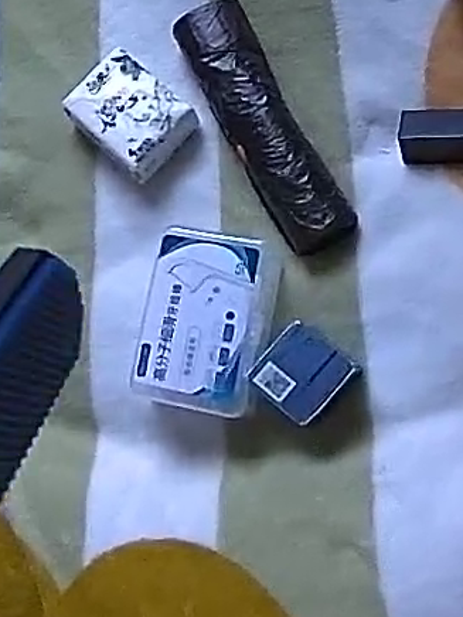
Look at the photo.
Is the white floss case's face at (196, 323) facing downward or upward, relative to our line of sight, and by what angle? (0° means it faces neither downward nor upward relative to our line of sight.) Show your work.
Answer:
Normal (right, down, forward): x=-0.28, y=-0.18, z=-0.94
Result: 10° upward
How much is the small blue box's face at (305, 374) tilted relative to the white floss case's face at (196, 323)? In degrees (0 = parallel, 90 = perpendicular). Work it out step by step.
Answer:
Normal (right, down, forward): x=-0.18, y=-0.13, z=-0.97
Other normal: x=-0.28, y=-0.18, z=-0.94
Result: 6°
